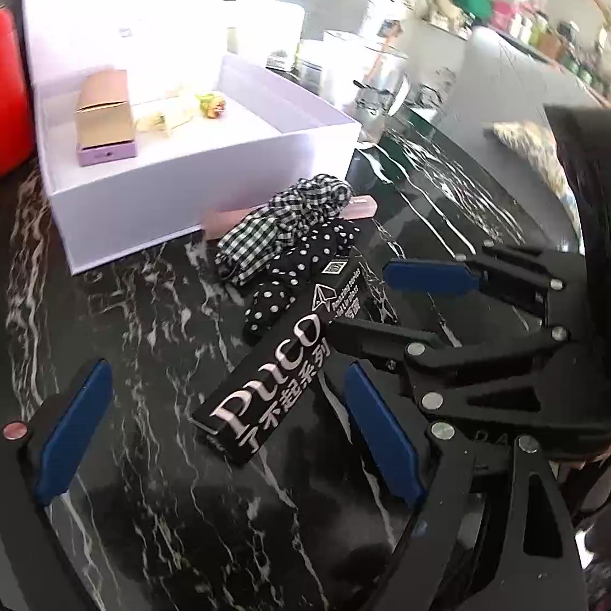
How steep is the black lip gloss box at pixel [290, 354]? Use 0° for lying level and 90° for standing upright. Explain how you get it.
Ends: lower [213, 447]; upper [359, 254]
Axis, upper to lower (right, down, forward): [-0.50, 0.65, -0.57]
Up: [0.24, -0.55, -0.80]
Result: 1 degree.
